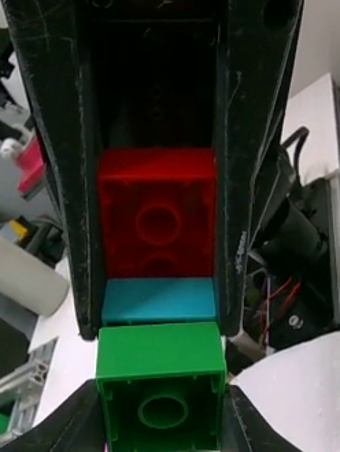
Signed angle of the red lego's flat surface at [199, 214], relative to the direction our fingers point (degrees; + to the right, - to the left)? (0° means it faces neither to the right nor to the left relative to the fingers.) 2
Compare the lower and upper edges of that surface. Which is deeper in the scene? the lower edge
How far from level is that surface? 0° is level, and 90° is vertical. 81 degrees
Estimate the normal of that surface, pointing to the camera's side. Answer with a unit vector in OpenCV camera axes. (0.00, 0.40, -0.92)
